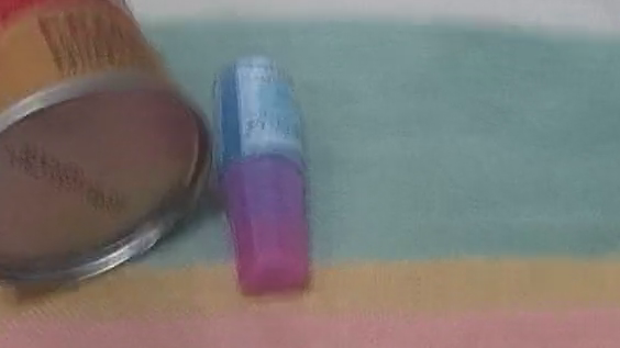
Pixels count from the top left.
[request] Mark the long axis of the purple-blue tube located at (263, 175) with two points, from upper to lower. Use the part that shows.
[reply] (247, 58) and (278, 293)
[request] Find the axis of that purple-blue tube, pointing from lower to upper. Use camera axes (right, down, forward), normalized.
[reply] (-0.14, -0.92, 0.36)
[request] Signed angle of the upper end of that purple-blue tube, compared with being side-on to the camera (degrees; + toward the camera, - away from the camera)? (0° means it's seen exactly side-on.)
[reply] -22
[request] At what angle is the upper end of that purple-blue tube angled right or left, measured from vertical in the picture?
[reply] Left by 7 deg
